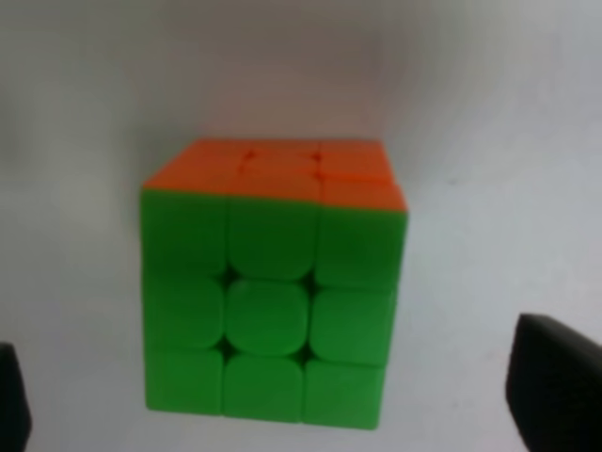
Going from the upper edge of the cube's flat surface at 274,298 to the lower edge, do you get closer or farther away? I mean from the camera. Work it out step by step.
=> Normal (right, down, forward): [-0.08, 0.33, -0.94]
Result: Farther away
